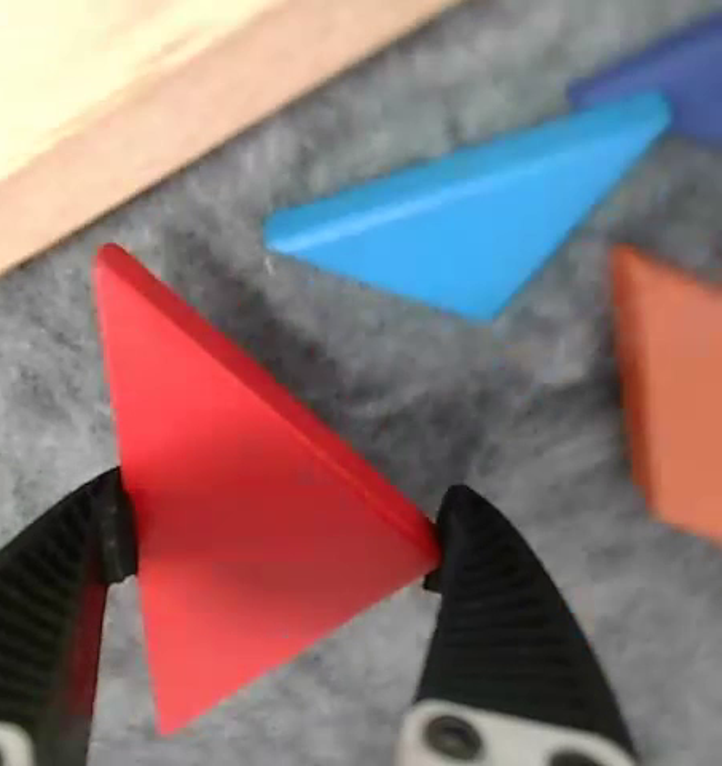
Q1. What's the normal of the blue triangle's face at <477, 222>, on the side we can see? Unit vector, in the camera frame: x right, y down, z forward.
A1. [-0.05, 0.67, -0.74]

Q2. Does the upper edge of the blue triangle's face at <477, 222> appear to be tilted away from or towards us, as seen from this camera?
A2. Towards us.

